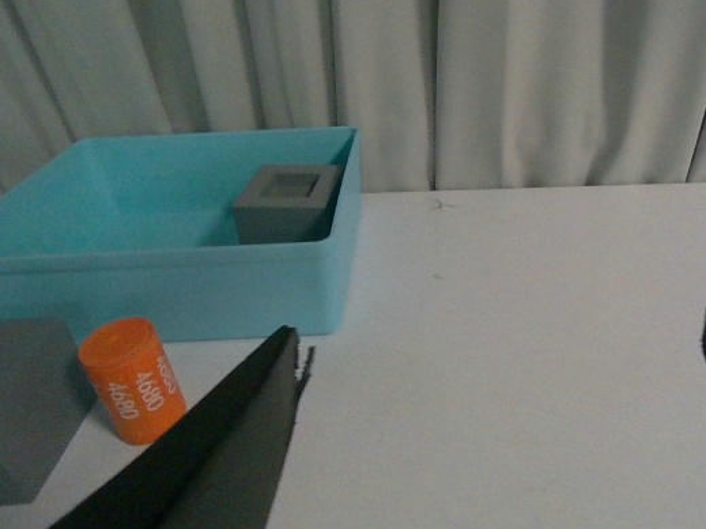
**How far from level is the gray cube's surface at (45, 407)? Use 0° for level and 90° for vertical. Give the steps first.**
Normal (right, down, forward): (0.99, -0.01, -0.11)
Up: (-0.10, -0.80, -0.59)
Result: 89 degrees

